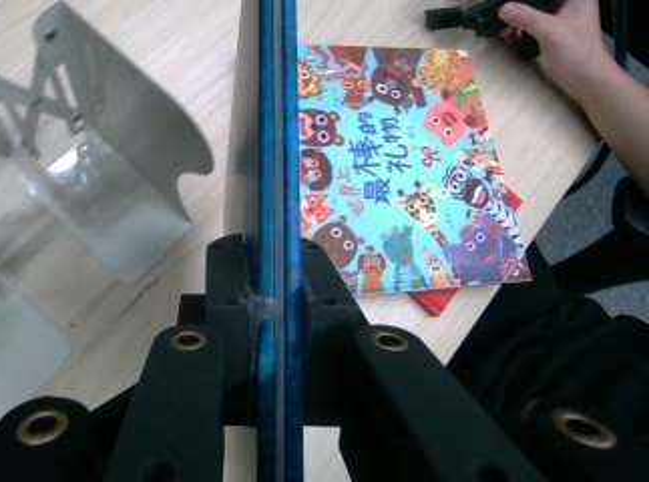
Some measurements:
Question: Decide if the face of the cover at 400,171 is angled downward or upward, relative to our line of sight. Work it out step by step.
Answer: Normal (right, down, forward): [0.37, -0.27, -0.89]
Result: Up

